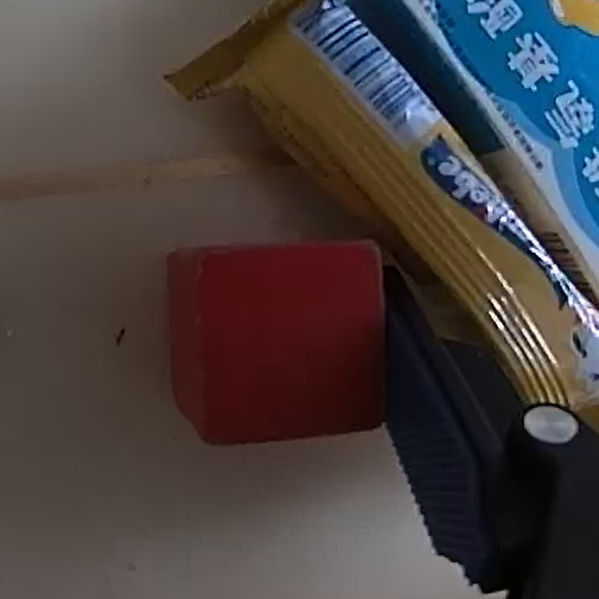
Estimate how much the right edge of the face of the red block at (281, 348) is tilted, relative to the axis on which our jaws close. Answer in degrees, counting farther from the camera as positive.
3
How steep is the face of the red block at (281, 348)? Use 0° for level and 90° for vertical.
3°
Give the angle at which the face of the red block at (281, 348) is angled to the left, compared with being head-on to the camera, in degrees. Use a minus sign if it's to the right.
-12
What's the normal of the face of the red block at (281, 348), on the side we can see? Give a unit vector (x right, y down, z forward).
(0.23, 0.04, -0.97)
